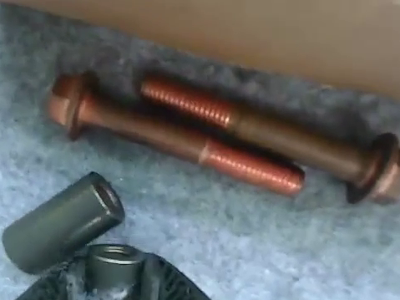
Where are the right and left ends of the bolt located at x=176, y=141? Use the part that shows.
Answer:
x=302, y=186 and x=50, y=96
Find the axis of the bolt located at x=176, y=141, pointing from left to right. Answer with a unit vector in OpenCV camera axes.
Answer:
(0.94, 0.34, 0.04)
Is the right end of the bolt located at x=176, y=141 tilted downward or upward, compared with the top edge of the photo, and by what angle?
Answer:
20° downward
